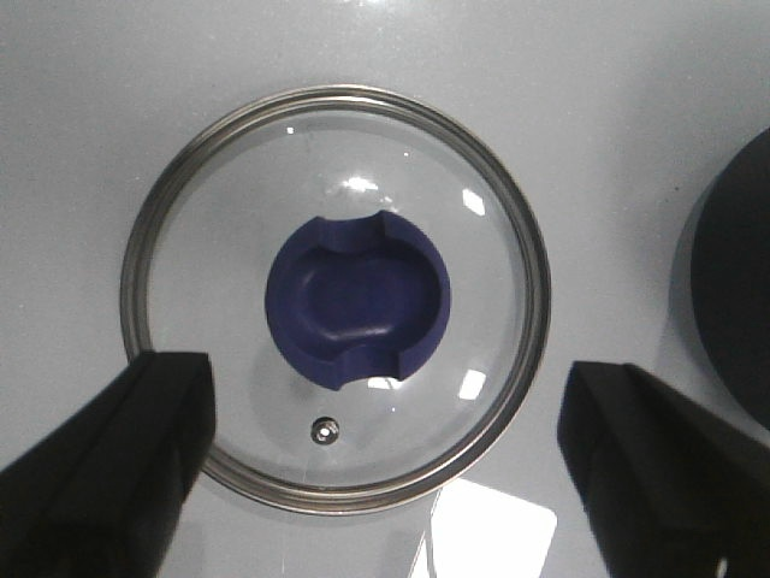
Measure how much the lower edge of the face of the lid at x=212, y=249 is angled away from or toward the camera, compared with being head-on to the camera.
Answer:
5 degrees toward
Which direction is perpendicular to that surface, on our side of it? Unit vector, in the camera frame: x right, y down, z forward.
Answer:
[0.14, -0.02, -0.99]
